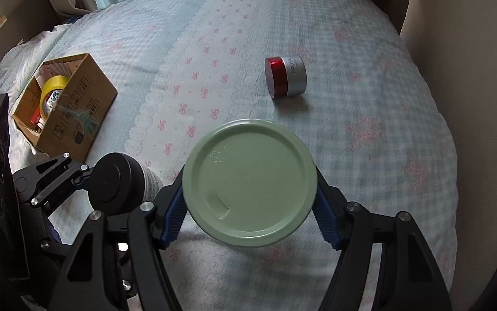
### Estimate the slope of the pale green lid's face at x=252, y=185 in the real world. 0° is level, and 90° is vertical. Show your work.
Normal (right, down, forward): (-0.15, -0.32, -0.93)
Up: (-0.10, -0.35, -0.93)
Result: 3 deg

